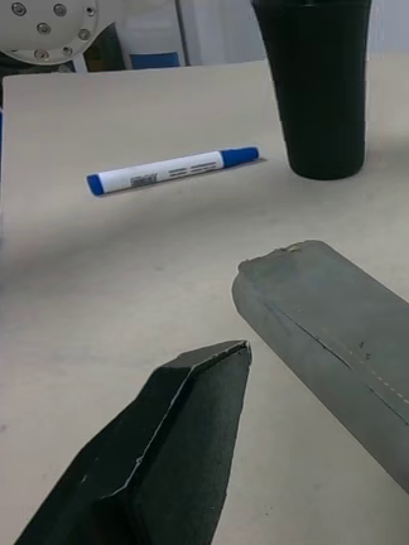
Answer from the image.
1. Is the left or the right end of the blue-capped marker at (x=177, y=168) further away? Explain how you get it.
Ends: right (x=258, y=152); left (x=89, y=186)
Axis, left to right (right, down, forward): (0.93, -0.30, 0.21)
Result: right
